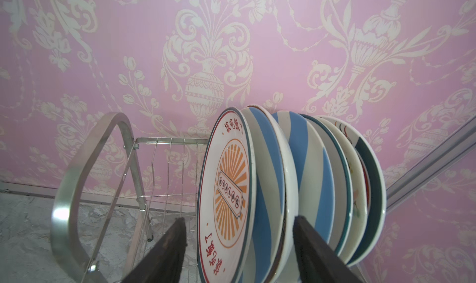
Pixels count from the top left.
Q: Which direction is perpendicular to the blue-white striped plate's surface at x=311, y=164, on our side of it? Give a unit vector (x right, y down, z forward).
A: [-0.91, -0.15, -0.39]
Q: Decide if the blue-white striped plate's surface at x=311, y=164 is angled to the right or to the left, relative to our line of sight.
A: To the left.
